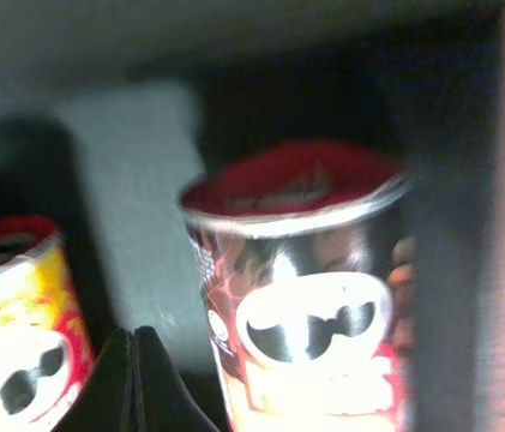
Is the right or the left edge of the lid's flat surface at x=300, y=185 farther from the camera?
the left edge
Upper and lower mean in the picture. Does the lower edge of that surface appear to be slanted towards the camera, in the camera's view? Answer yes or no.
yes
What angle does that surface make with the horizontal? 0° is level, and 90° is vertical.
84 degrees
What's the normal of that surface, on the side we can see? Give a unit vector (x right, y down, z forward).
[-0.12, -0.87, -0.47]
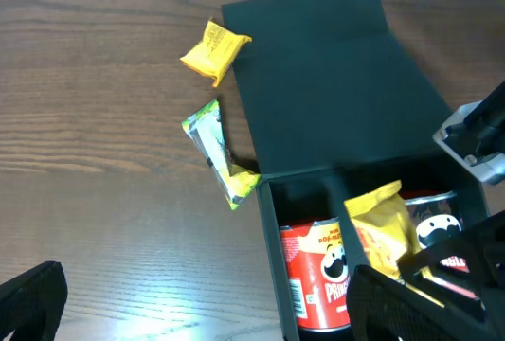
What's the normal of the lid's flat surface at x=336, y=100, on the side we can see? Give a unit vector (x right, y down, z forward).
[-0.07, -0.55, -0.83]
